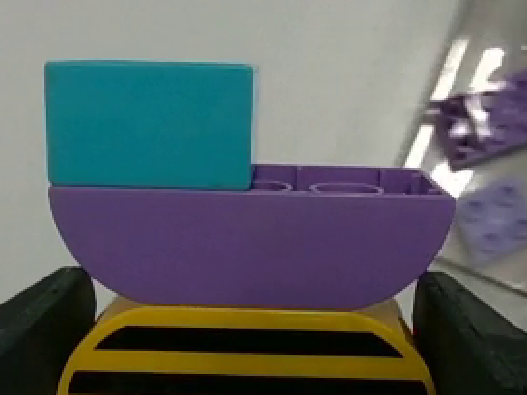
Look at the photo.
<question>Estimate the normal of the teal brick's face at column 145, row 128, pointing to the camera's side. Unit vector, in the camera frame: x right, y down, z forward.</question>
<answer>x=-0.01, y=0.16, z=-0.99</answer>
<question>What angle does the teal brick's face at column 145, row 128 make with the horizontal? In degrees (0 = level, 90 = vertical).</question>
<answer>16°.</answer>
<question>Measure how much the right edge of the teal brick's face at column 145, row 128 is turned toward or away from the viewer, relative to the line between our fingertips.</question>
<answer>1° away from the viewer.</answer>
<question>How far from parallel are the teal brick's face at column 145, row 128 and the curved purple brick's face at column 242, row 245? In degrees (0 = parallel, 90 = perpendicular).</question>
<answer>4°.</answer>
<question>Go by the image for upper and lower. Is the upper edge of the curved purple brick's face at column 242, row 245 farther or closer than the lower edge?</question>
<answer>Closer.</answer>
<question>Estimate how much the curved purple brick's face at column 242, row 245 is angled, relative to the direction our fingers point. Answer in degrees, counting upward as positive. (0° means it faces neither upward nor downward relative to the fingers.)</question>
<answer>37</answer>
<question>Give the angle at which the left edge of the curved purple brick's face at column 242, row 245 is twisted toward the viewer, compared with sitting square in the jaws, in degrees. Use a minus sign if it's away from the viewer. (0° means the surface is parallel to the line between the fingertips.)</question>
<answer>0</answer>
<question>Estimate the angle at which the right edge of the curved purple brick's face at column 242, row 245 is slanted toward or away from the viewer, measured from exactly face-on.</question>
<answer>3° toward the viewer.</answer>
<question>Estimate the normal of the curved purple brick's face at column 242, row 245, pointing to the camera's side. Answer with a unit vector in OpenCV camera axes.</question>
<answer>x=-0.03, y=0.23, z=-0.97</answer>
